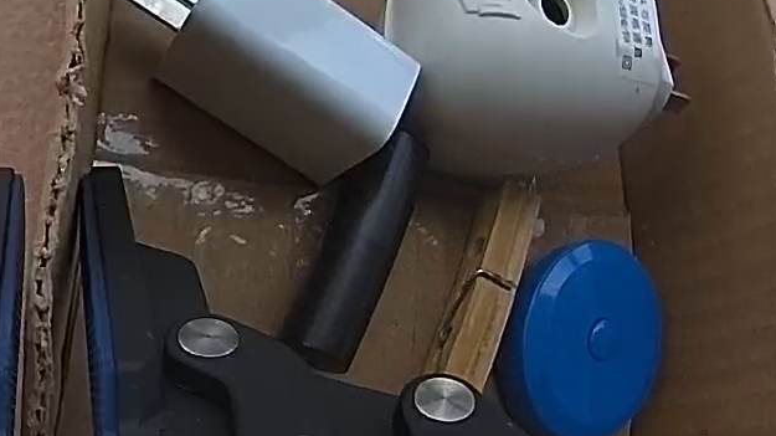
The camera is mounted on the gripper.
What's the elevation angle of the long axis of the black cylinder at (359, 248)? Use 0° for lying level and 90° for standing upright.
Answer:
5°
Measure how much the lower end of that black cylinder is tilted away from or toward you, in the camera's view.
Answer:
16° toward
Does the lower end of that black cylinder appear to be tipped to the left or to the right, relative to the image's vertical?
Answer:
left
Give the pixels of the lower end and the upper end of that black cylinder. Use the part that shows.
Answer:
(306, 364) and (406, 129)
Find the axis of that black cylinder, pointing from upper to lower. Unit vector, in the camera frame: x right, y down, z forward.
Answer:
x=-0.34, y=0.89, z=-0.32
